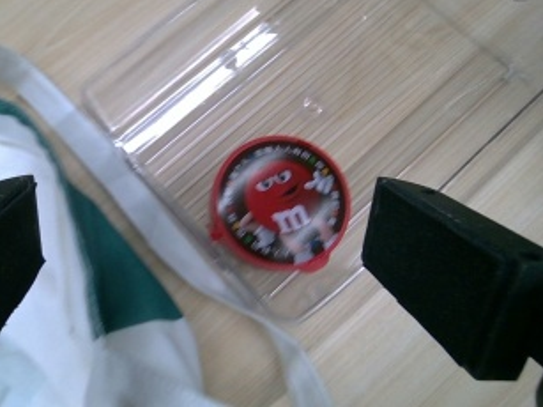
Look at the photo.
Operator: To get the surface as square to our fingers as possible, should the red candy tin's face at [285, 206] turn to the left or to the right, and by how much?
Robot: Turn it right by 4°.
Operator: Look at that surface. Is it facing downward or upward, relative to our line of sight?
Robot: Up.
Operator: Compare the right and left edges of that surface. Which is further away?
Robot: Right.
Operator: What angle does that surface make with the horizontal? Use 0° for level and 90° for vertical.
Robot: 3°.
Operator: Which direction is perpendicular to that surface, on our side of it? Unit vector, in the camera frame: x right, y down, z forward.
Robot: (0.18, -0.23, -0.96)
